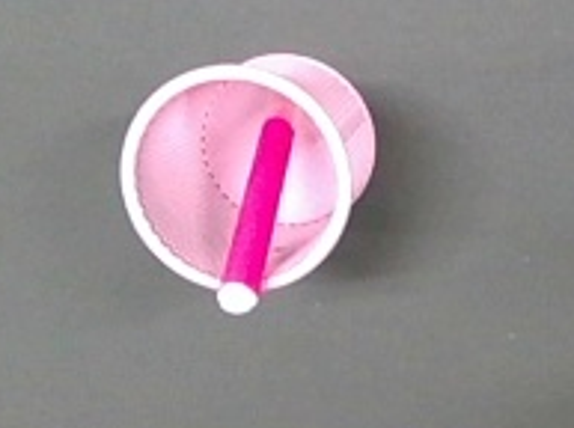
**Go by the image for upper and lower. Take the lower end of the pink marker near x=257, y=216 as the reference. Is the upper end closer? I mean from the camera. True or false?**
false

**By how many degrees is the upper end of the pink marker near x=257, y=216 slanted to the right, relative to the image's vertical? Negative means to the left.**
14

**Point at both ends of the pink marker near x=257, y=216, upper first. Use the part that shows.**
x=282, y=117 and x=233, y=314

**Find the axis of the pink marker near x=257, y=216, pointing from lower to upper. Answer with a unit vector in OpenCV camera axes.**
(0.17, -0.73, 0.67)

